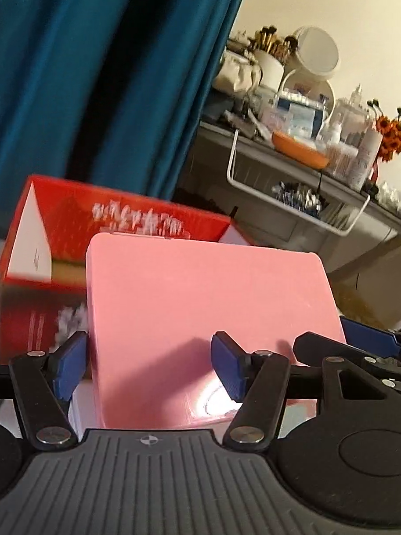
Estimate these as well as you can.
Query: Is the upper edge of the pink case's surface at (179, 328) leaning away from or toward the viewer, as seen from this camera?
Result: Away.
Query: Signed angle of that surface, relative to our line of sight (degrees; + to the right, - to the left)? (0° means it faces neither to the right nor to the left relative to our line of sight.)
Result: 24
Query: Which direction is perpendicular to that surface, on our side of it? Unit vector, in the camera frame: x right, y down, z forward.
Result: [0.43, -0.49, -0.76]
